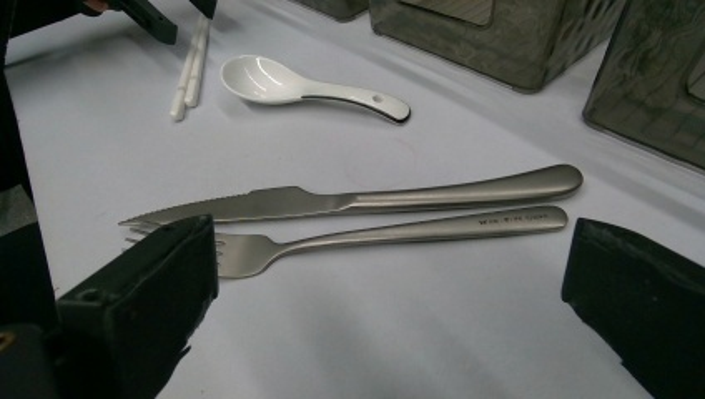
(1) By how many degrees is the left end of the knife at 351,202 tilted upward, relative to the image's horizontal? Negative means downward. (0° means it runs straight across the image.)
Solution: -3
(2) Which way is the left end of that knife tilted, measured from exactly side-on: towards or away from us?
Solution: away
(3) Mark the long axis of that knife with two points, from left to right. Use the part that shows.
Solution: 119,213 and 583,190
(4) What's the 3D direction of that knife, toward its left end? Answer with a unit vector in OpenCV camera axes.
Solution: [-0.98, 0.05, 0.17]
